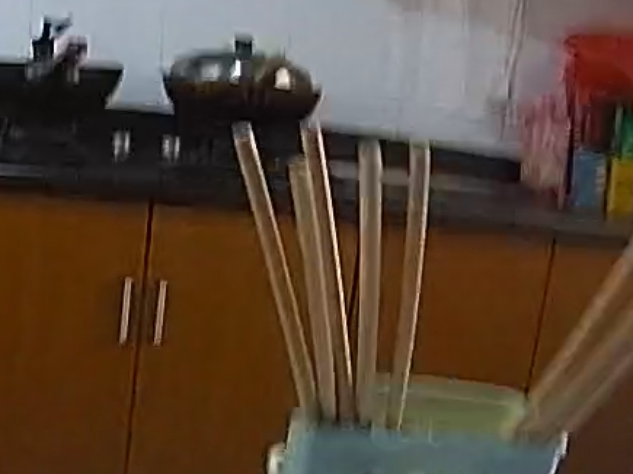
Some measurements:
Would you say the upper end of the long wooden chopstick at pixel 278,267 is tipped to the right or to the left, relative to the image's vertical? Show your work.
Ends: upper 238,123; lower 312,412
Result: left
